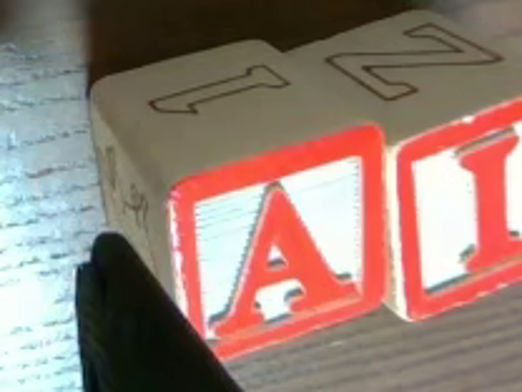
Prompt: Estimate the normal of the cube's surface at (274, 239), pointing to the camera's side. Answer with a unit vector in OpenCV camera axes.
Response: x=0.46, y=0.47, z=-0.75

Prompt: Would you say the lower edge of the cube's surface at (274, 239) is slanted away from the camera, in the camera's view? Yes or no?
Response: Yes.

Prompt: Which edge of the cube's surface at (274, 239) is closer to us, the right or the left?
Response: The left edge.

